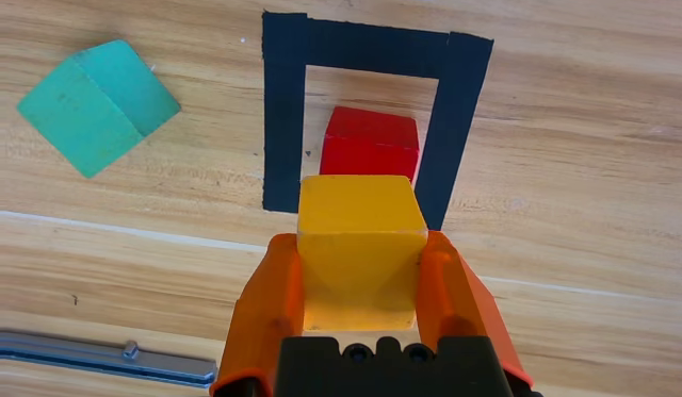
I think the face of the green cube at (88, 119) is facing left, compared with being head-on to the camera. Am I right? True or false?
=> true
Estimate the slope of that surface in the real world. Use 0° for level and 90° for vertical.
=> 1°
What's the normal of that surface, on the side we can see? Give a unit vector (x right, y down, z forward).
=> (-0.08, 0.48, -0.87)
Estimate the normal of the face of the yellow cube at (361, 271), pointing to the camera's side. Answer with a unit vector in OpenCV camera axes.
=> (0.02, 0.52, -0.85)
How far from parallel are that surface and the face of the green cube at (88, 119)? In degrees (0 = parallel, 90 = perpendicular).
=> 6°
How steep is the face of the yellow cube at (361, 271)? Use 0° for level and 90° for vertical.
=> 7°
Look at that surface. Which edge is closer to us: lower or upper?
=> the upper edge
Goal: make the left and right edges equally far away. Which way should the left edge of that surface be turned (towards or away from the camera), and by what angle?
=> turn it 4° away from the camera
